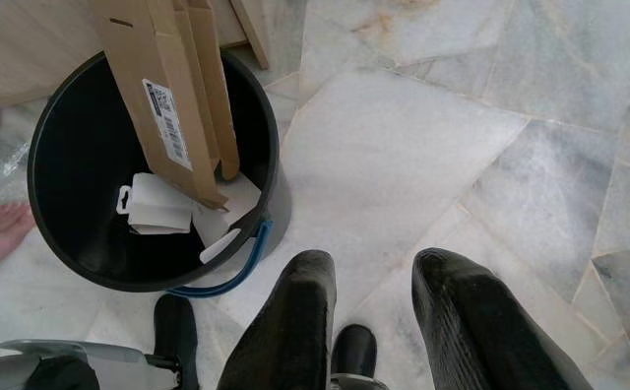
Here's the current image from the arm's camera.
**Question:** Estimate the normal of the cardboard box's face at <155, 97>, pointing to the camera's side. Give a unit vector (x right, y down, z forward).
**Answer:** (-0.55, 0.62, -0.56)

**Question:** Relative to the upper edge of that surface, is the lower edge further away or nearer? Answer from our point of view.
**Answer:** Further away

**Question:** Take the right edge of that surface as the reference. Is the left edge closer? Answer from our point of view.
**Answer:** No

